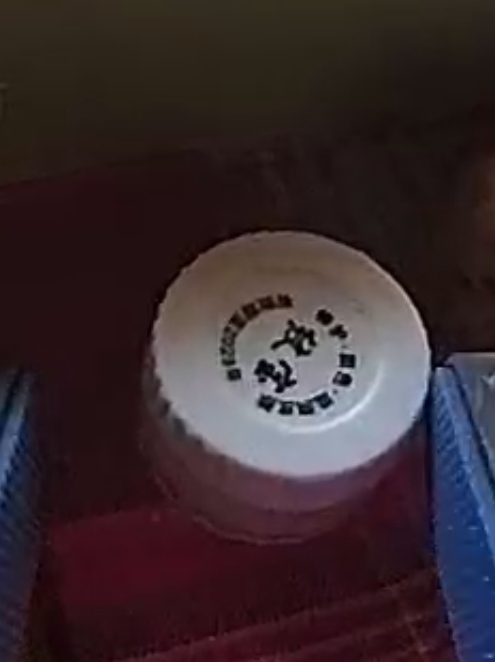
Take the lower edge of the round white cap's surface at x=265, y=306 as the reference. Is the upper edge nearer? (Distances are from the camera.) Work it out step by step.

Normal (right, down, forward): [0.09, -0.38, -0.92]
Result: no

